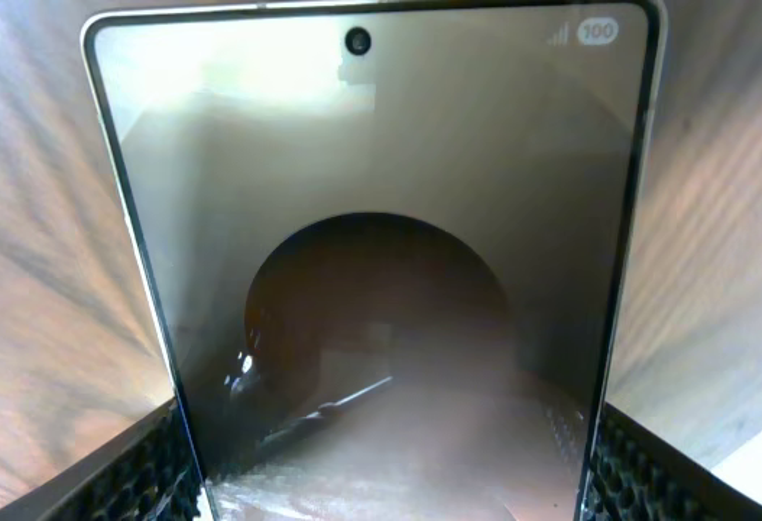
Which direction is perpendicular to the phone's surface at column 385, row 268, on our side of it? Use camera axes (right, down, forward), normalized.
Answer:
[-0.07, 0.32, -0.95]
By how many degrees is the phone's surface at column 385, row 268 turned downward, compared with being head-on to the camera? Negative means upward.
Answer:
20
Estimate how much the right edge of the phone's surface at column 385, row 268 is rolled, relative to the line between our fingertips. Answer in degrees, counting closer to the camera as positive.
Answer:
2
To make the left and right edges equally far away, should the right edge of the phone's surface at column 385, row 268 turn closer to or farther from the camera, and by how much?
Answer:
turn it farther from the camera by 4 degrees
